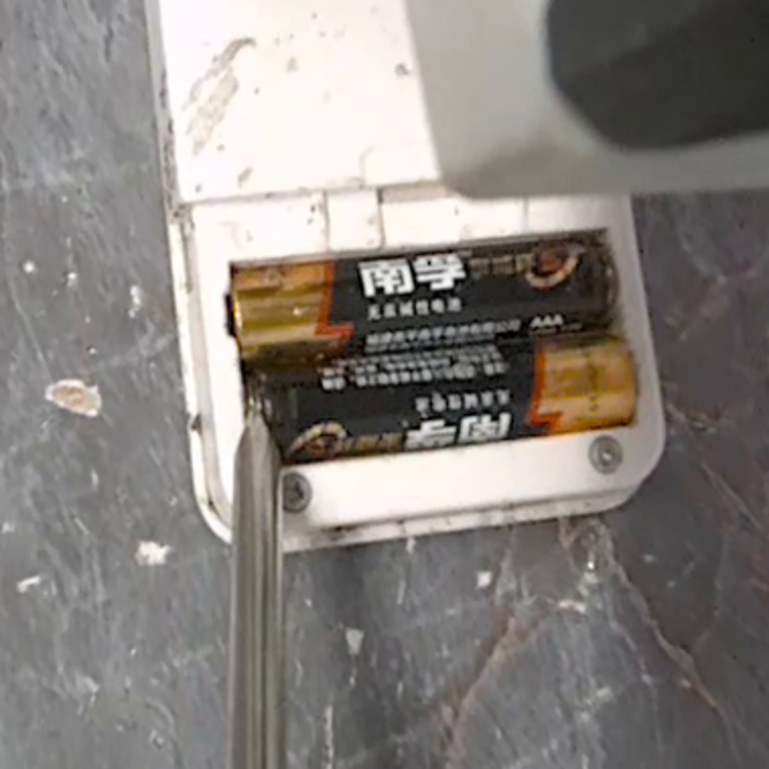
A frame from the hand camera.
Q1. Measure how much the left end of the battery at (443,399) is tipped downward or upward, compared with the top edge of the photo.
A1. 7 deg down

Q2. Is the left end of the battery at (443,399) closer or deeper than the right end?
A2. closer

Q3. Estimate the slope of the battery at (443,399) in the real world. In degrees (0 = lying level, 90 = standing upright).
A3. 5 deg

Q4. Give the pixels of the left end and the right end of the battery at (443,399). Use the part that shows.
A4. (255,420) and (637,376)

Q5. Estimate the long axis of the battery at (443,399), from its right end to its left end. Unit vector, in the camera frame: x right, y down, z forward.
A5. [-0.98, 0.11, -0.19]

